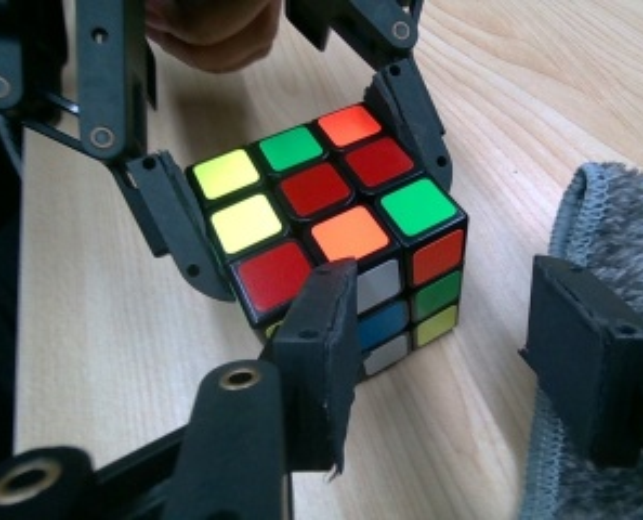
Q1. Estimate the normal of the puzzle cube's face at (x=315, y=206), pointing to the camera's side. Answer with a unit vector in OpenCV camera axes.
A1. [-0.13, -0.55, -0.83]

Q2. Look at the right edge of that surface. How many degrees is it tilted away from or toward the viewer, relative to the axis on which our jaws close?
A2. 1 deg away from the viewer

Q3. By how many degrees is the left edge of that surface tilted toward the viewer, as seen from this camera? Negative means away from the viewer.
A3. -10

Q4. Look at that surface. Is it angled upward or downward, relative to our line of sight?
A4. upward

